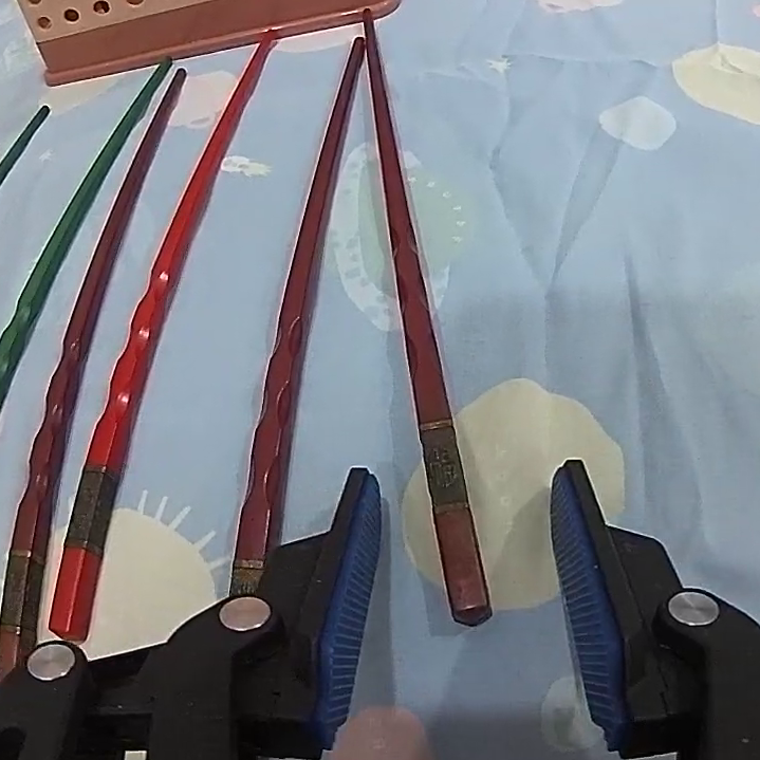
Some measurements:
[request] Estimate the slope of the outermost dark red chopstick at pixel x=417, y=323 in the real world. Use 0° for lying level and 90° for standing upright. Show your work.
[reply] Ends: upper x=368, y=19; lower x=474, y=626
Axis, lower to upper (right, down, forward): x=-0.10, y=-0.83, z=0.56
Up: x=-0.19, y=-0.53, z=-0.83
Result: 0 deg
